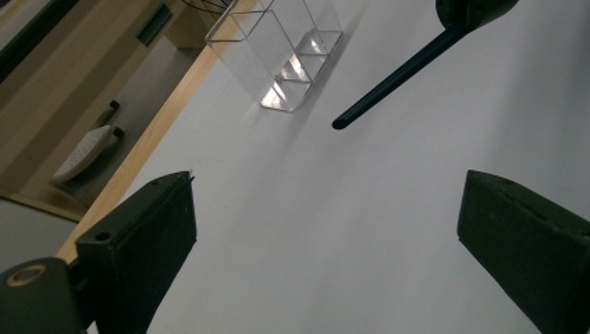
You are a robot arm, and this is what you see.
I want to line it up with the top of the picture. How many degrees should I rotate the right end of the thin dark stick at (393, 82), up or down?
turn it 38° down
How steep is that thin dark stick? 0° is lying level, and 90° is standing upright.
4°
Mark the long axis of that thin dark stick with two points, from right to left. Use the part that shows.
(464, 25) and (334, 128)
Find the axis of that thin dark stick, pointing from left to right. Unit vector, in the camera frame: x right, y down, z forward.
(0.78, -0.62, 0.03)
